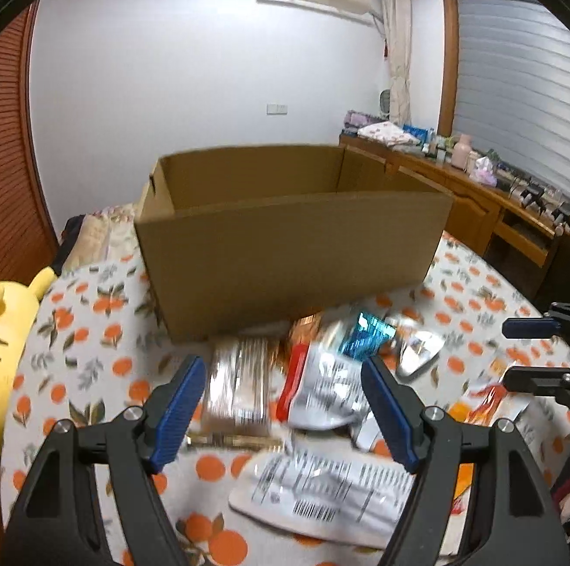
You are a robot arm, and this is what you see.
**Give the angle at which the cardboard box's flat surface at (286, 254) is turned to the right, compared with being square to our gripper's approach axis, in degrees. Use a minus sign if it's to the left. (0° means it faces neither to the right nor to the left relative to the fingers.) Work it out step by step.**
Normal (right, down, forward): [0.36, 0.62, -0.69]
Fingers: [-0.01, -0.24, 0.97]
Result: 23

